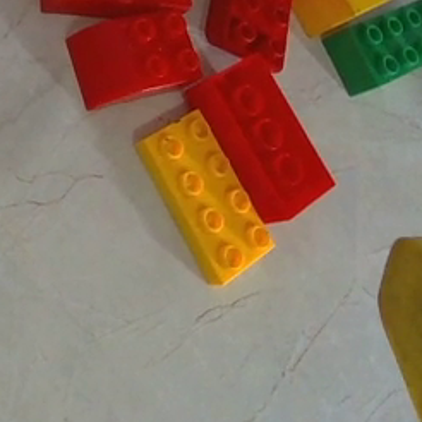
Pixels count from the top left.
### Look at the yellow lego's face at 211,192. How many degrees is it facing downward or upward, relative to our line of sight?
up by 7°

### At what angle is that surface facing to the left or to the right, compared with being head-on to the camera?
right by 32°

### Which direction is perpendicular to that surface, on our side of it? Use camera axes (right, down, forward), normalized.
(0.52, -0.09, -0.85)

